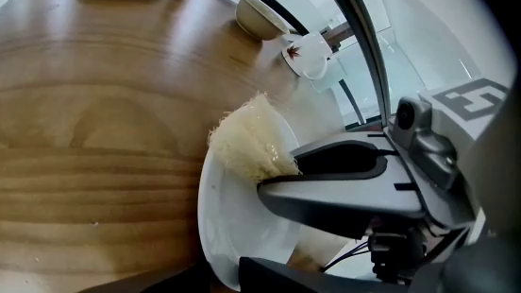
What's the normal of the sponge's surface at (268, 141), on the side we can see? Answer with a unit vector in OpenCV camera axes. (0.32, -0.12, -0.94)
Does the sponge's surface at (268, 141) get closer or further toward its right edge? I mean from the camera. Further
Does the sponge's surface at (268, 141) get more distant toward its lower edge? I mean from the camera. Nope
